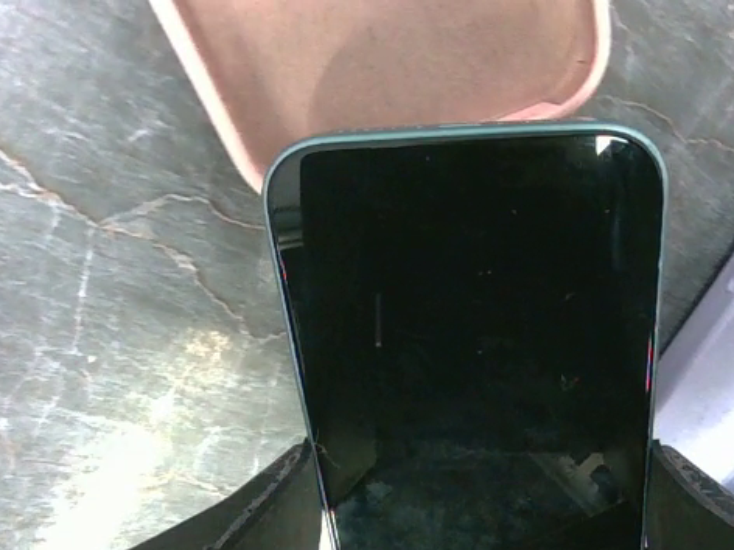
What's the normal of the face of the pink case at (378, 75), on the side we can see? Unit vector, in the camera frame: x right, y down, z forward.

(0.20, 0.47, -0.86)

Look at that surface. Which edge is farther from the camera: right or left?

the right edge

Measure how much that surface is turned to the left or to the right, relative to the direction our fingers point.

20 deg to the right

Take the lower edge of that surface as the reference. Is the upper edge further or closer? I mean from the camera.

closer

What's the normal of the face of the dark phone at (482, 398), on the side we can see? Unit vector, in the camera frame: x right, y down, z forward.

(-0.19, 0.28, -0.94)

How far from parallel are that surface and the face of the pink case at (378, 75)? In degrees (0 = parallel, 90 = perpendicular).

25 deg

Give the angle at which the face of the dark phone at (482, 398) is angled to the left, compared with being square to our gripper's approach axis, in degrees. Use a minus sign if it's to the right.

1

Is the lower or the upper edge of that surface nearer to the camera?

the upper edge

